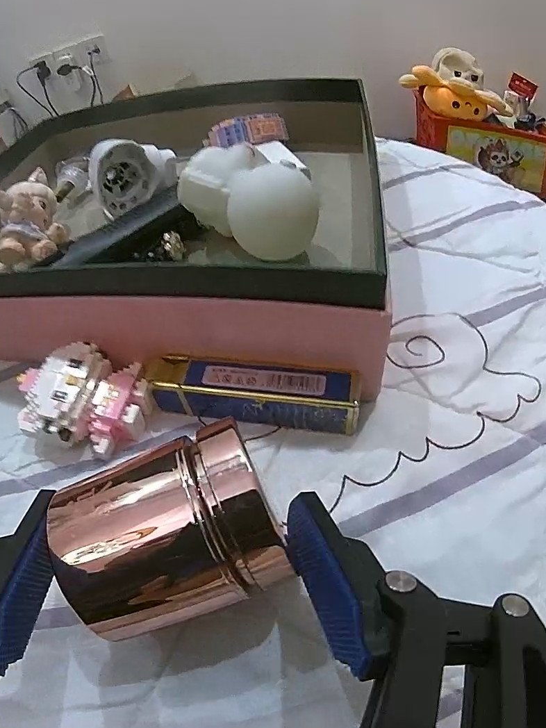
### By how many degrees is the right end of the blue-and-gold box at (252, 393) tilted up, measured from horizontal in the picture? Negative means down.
-5

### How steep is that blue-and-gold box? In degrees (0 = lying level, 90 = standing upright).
1°

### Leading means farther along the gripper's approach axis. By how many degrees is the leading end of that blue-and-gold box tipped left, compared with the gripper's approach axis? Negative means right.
66

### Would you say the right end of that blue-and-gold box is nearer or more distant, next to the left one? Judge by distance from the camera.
Nearer

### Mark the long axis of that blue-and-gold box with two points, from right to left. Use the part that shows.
(359, 404) and (144, 383)

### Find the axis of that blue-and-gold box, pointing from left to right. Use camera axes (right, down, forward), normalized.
(0.98, 0.07, -0.19)

